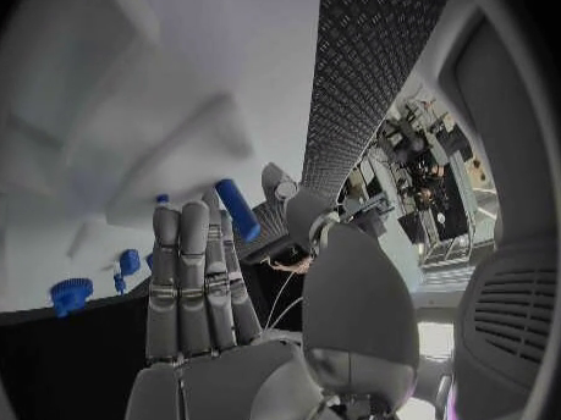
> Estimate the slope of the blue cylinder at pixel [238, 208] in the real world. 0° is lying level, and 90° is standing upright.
77 degrees
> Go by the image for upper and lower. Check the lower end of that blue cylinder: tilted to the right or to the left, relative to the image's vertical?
right
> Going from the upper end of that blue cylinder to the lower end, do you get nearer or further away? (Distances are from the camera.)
nearer
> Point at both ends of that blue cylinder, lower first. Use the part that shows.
[254, 238] and [222, 178]
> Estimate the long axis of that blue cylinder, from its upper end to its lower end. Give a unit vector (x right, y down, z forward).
[0.58, 0.74, -0.34]
